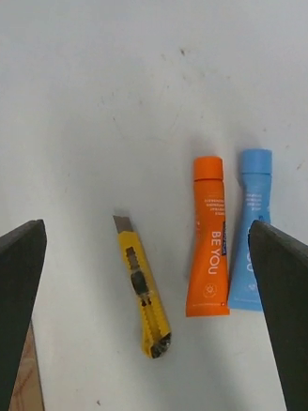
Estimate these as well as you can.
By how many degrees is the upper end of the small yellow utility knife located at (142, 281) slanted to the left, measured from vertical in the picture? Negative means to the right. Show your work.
Ends: upper (120, 214); lower (165, 355)
Result: 18
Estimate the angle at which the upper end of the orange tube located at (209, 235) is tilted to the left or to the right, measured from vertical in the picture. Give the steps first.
Ends: upper (210, 157); lower (208, 318)
Result: right by 1°
